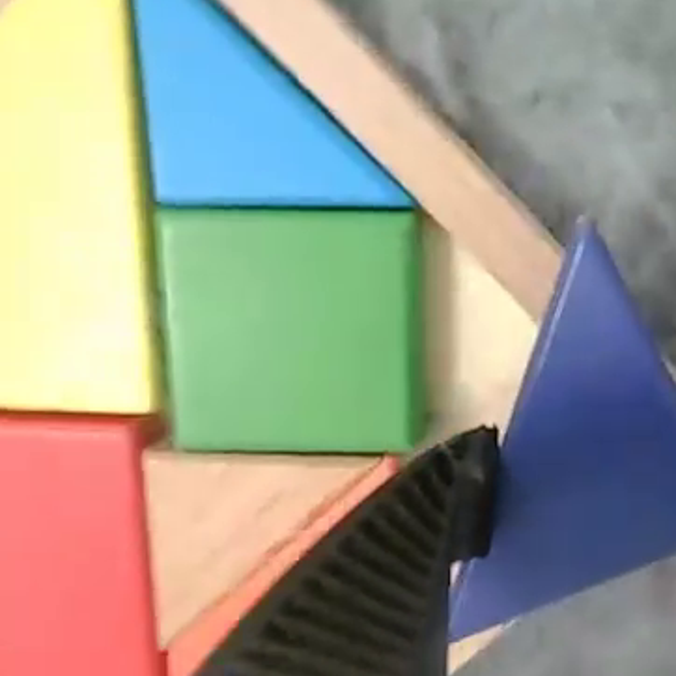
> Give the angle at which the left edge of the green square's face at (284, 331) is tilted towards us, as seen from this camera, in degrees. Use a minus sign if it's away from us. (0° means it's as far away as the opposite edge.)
-17
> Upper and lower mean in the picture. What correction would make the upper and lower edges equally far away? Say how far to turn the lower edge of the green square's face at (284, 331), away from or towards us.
turn it towards us by 12°
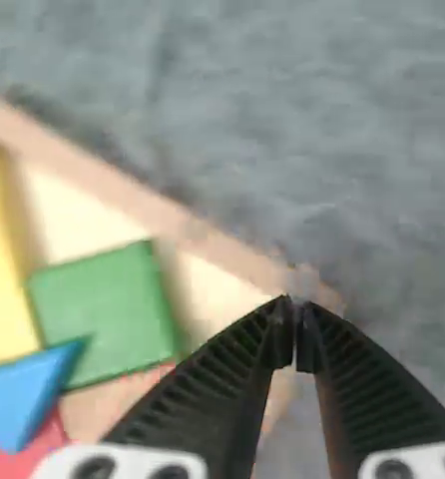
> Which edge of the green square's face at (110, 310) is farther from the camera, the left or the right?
left
